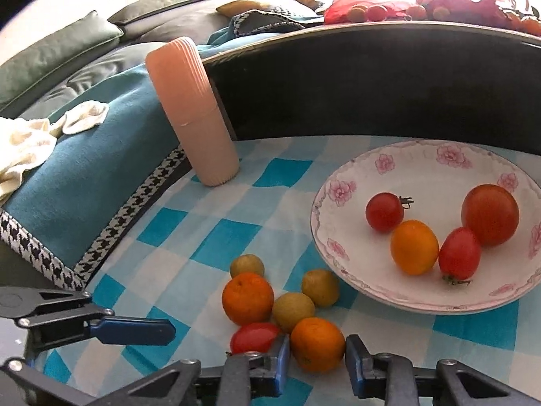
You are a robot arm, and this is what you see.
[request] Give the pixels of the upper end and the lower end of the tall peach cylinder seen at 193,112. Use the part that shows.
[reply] 164,44 and 225,181
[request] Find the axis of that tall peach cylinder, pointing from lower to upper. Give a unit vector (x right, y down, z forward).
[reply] (-0.30, -0.76, -0.57)
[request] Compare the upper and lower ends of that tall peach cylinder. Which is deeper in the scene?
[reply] The lower end
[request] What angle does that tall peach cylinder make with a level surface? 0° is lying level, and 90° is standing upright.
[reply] 88 degrees
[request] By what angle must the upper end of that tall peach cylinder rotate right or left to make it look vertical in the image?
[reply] Turn it 24 degrees right
